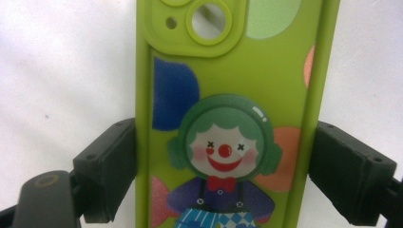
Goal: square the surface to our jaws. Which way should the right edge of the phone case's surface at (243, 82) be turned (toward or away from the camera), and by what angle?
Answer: turn it 1° away from the camera
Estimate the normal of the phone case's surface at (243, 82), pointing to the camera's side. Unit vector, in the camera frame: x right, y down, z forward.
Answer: (-0.01, 0.22, -0.98)
